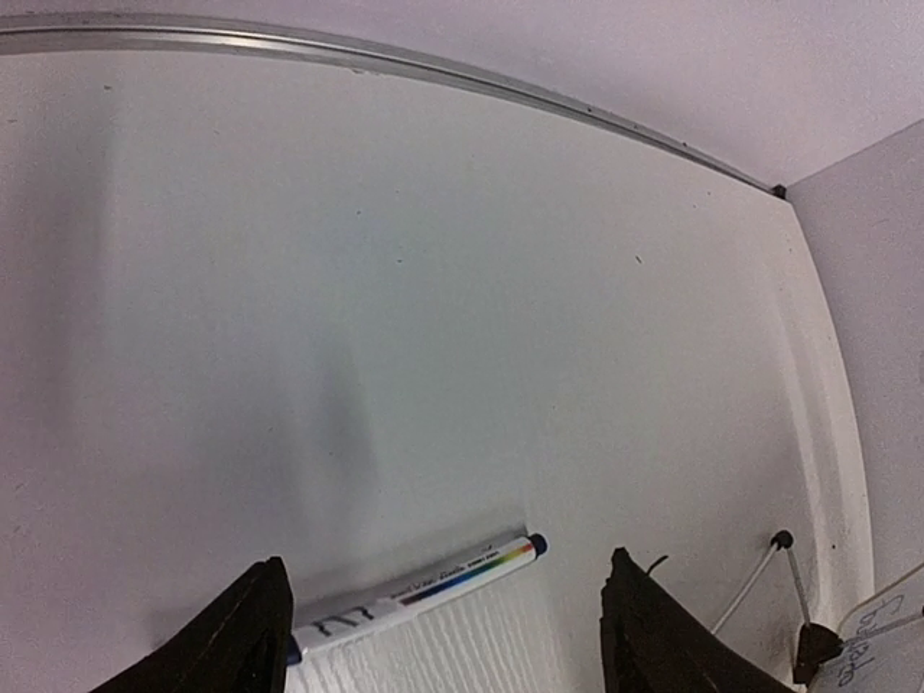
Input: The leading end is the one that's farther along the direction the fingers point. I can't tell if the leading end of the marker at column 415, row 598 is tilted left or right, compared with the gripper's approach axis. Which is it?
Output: right
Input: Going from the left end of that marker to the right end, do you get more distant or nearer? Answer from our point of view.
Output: more distant
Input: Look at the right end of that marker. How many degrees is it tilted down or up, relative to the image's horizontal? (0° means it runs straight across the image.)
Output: up by 24 deg
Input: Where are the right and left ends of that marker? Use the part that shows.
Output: column 542, row 534 and column 282, row 650
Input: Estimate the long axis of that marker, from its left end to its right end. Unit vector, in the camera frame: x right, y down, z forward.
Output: x=0.81, y=-0.18, z=0.56
